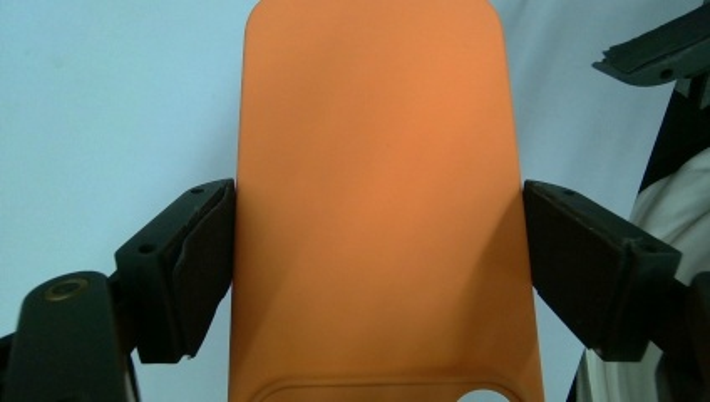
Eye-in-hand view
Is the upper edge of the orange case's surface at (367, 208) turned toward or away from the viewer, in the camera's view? away
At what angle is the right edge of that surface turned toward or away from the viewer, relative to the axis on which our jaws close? away by 2°
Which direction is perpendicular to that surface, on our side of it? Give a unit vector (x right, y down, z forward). (0.04, -0.18, -0.98)
